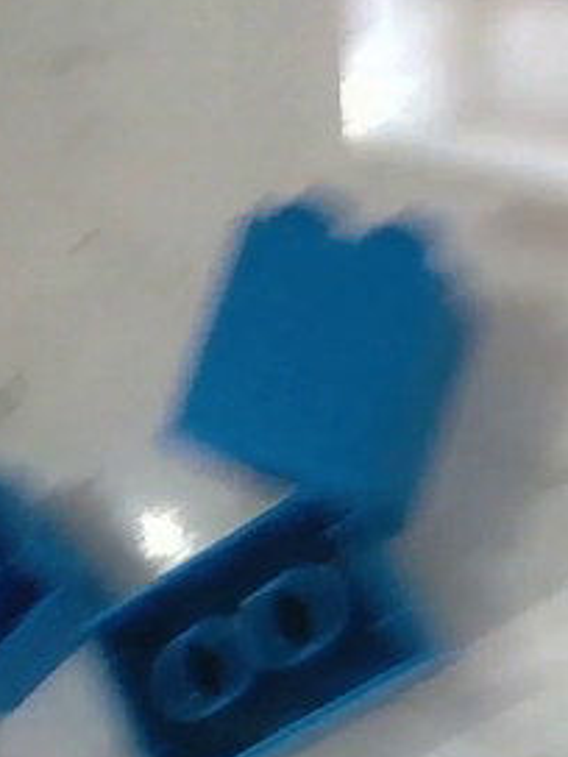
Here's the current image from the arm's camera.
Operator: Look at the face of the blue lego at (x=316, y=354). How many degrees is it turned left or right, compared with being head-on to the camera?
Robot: Left by 20°.
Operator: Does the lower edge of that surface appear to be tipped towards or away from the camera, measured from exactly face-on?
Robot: Towards the camera.
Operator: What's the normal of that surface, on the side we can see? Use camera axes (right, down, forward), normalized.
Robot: [-0.35, -0.28, -0.89]
